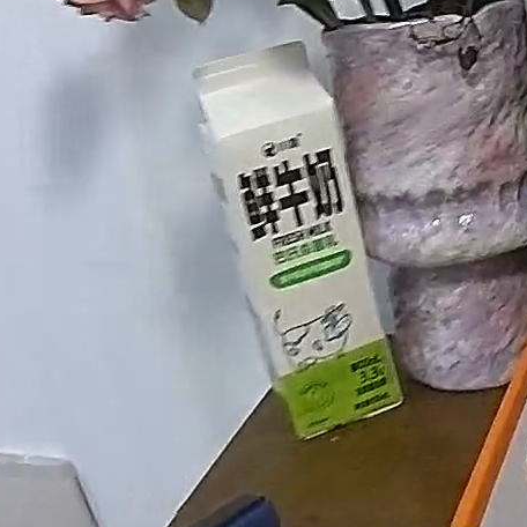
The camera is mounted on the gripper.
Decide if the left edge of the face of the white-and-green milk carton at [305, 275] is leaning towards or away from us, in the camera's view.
towards
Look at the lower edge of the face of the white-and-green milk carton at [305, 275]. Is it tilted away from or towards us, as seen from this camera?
away
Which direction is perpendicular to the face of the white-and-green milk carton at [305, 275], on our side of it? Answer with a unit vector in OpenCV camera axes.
(0.20, 0.25, -0.95)
